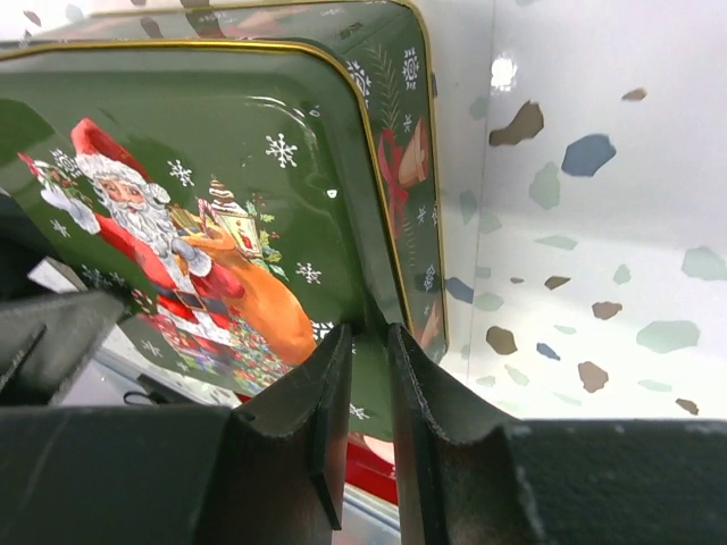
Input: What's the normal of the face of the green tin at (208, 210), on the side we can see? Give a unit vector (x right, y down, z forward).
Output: x=-0.42, y=0.66, z=-0.62
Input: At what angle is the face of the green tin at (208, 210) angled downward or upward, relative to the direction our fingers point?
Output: 3° up
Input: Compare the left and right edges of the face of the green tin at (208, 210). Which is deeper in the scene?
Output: Left
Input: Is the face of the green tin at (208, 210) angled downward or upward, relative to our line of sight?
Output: Down
